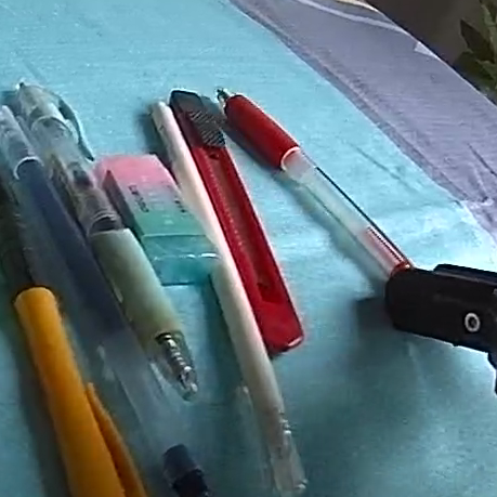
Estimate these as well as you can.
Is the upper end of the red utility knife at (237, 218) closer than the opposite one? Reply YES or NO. NO
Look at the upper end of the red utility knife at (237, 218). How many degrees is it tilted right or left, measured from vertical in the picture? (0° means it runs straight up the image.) left by 21 degrees
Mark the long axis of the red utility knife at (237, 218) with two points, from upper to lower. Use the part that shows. (184, 87) and (284, 351)
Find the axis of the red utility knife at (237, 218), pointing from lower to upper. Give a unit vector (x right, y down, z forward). (-0.26, -0.71, 0.66)
